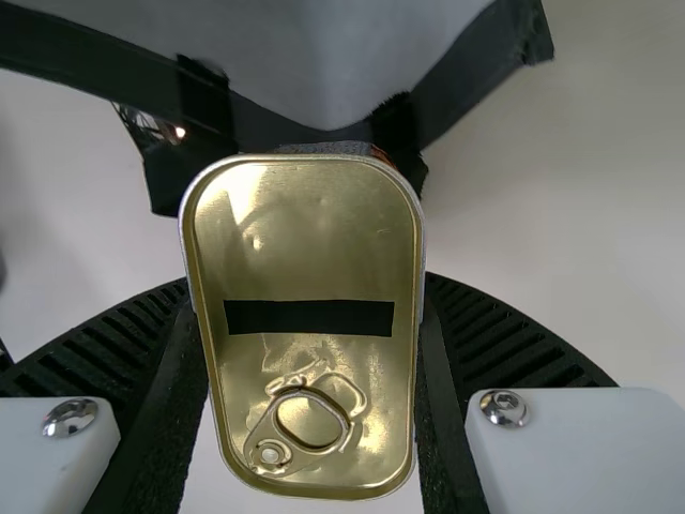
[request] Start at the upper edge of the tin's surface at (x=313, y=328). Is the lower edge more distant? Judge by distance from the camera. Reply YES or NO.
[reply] YES
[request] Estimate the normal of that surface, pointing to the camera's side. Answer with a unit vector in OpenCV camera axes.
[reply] (-0.07, 0.26, -0.96)
